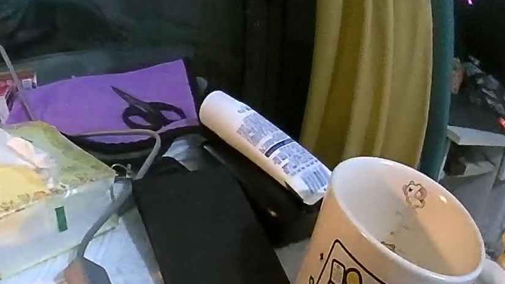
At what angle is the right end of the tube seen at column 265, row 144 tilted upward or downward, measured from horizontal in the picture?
37° down
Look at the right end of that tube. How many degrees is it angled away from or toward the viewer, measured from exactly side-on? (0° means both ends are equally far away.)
23° toward
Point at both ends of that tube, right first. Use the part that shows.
column 325, row 192 and column 202, row 100
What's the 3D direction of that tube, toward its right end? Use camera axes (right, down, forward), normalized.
[0.75, 0.52, -0.41]
